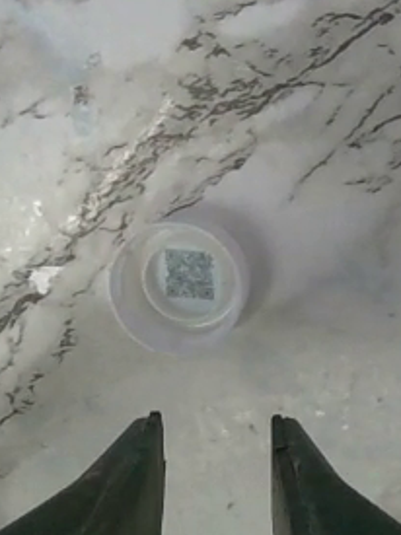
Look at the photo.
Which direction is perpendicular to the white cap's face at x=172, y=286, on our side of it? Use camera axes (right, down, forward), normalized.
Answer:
[-0.26, 0.28, -0.92]
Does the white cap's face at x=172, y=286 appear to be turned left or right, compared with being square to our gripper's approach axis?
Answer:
Left
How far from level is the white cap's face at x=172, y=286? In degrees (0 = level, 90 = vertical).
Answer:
1°
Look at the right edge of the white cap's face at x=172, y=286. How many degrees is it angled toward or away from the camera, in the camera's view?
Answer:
Toward the camera by 18°
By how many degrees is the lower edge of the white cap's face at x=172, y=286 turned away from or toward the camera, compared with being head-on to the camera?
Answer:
Away from the camera by 19°
